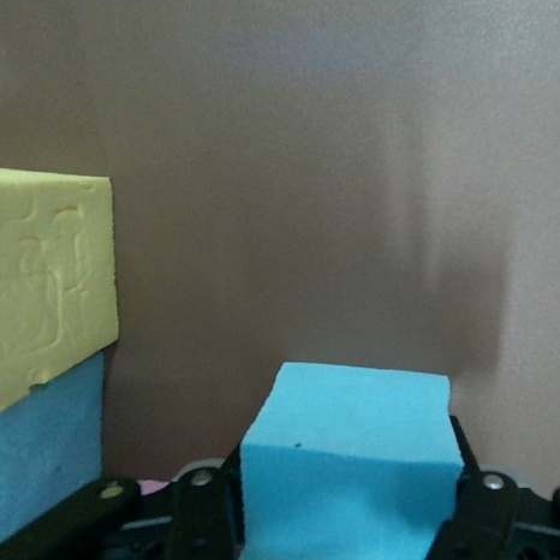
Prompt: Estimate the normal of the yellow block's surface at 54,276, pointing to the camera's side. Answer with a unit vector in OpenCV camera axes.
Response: x=0.96, y=0.09, z=-0.25

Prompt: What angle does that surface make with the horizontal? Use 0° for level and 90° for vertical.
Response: 89 degrees.

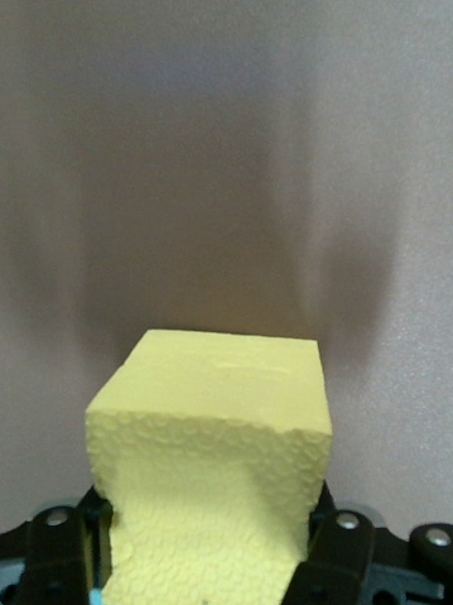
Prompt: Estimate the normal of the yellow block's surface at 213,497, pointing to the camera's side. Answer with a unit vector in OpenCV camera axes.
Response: x=-0.11, y=0.27, z=-0.96

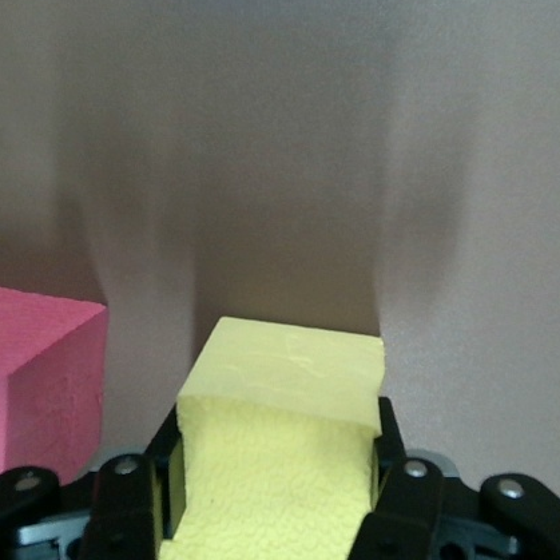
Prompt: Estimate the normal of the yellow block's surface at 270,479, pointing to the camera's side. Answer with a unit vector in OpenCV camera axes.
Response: x=-0.14, y=0.19, z=-0.97

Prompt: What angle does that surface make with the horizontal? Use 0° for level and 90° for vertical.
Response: 3 degrees.

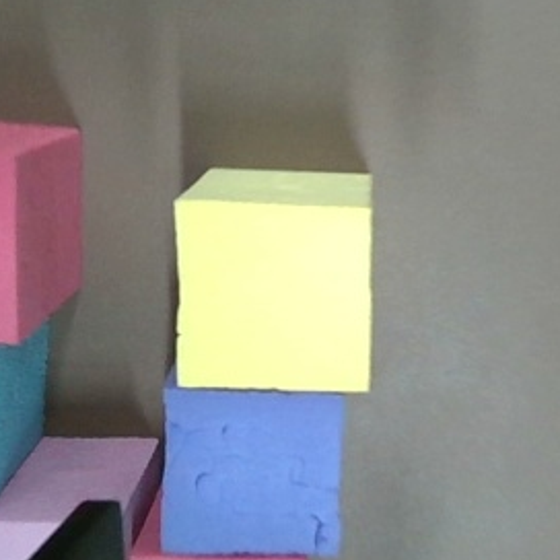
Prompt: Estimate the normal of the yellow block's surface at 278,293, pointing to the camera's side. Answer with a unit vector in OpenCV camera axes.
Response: x=-0.06, y=0.24, z=-0.97

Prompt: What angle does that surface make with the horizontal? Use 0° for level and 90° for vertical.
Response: 2 degrees.

